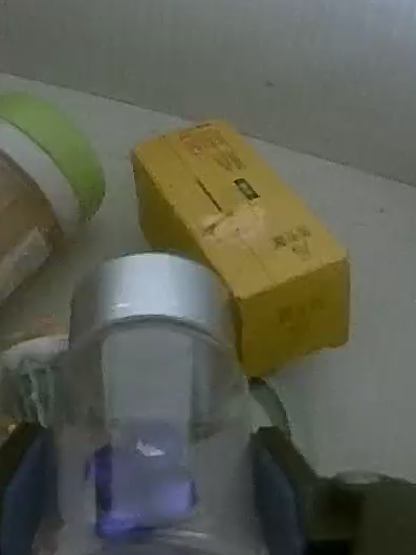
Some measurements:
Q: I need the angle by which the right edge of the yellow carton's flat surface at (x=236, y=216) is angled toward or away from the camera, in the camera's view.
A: Toward by 1°
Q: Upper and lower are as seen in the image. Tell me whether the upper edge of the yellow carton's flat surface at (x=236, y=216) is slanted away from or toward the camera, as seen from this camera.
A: Away
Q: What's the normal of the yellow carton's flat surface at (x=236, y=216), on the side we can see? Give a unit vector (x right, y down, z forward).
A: x=-0.03, y=-0.70, z=-0.71
